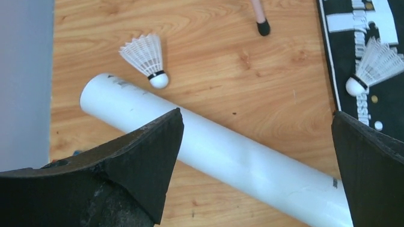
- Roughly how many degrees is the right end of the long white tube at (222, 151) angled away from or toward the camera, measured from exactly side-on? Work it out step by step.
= Ends: right (354, 219); left (89, 81)
Axis, left to right (right, down, forward): (0.84, 0.43, -0.33)
Result: toward by 16°
